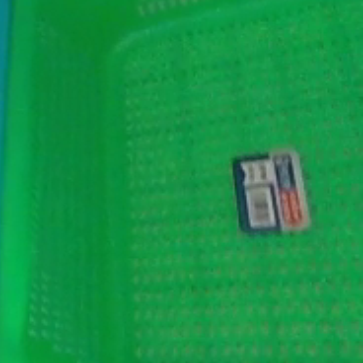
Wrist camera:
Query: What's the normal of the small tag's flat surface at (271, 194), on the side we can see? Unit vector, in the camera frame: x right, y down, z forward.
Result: x=-0.26, y=-0.49, z=-0.83
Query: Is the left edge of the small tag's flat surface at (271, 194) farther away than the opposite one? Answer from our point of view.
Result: Yep.
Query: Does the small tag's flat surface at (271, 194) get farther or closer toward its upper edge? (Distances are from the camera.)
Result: Farther.
